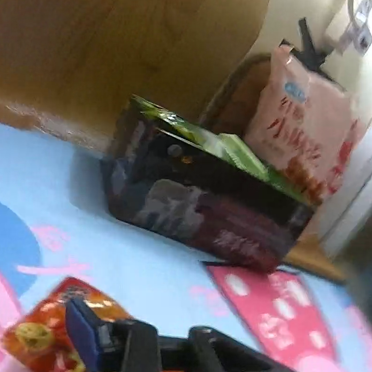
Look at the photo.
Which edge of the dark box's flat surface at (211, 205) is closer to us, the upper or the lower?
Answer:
the upper edge
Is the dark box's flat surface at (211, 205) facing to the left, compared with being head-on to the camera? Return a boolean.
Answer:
false
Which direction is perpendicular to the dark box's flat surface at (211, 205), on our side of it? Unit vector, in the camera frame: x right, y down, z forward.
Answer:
(0.28, 0.45, -0.85)
